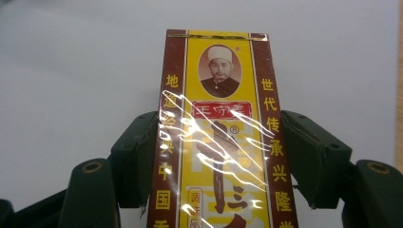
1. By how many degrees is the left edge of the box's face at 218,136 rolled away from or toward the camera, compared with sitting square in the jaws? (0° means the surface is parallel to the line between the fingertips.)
2° toward.
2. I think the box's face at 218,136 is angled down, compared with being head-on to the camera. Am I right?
Nope.
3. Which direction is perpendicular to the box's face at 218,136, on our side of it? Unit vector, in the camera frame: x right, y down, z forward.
[0.04, -0.40, -0.91]
